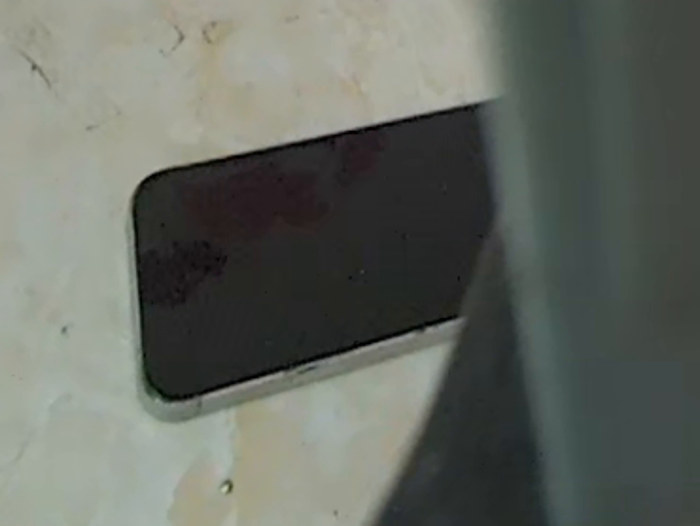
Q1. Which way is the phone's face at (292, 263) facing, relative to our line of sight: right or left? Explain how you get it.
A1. Normal (right, down, forward): (0.16, -0.53, -0.84)
Result: right

